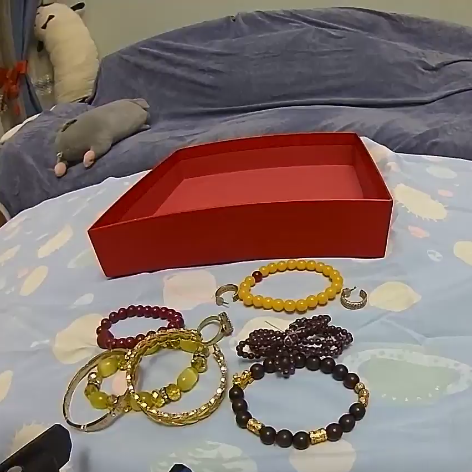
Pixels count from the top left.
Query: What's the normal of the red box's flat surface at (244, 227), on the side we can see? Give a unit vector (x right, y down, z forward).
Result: (-0.17, 0.48, -0.86)
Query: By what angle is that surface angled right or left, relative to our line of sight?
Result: Left by 10 deg
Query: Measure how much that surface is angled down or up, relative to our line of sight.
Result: Down by 28 deg
